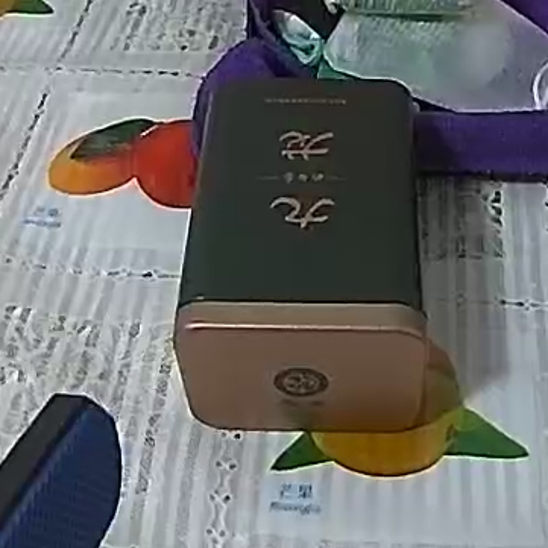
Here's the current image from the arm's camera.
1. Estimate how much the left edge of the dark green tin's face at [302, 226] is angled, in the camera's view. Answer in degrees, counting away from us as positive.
2
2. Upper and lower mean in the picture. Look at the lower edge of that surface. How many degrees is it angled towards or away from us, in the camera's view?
41 deg towards
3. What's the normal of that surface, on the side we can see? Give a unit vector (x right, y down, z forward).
x=-0.06, y=-0.62, z=-0.78
